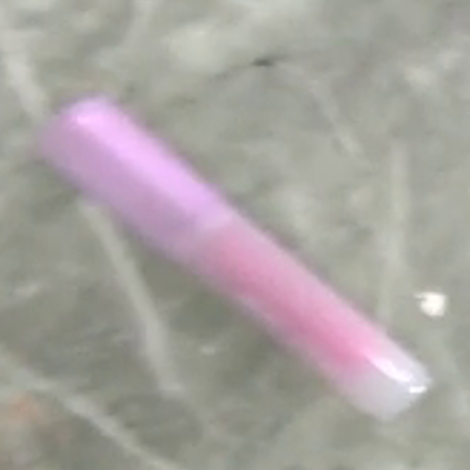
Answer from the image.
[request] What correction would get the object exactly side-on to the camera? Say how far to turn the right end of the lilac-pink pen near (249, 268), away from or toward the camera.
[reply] turn it toward the camera by 3 degrees
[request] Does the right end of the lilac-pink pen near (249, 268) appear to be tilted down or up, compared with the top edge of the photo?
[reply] down
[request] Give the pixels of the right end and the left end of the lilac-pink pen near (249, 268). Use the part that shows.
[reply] (413, 403) and (60, 113)
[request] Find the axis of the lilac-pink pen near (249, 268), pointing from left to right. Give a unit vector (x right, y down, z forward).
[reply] [0.73, 0.69, 0.02]
